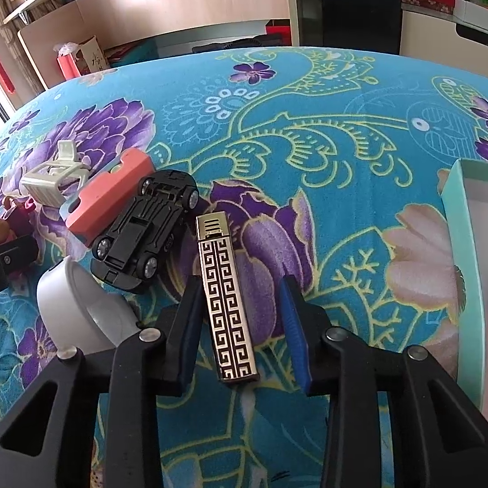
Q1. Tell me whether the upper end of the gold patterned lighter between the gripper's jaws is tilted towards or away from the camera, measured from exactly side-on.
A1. Away

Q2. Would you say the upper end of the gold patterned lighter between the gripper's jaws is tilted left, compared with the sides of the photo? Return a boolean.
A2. True

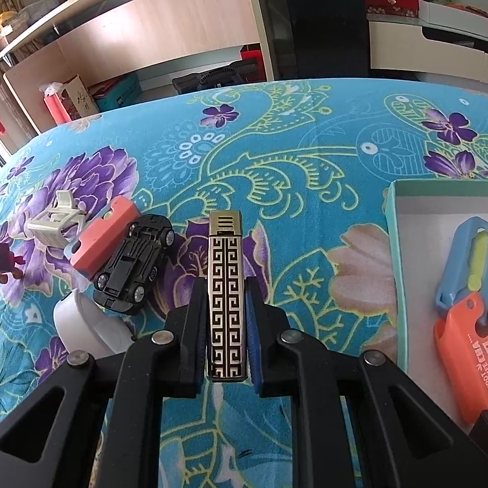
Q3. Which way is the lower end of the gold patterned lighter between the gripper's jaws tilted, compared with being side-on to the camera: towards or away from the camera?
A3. Towards

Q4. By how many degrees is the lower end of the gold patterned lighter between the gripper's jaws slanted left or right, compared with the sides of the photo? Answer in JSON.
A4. {"direction": "right", "degrees": 1}

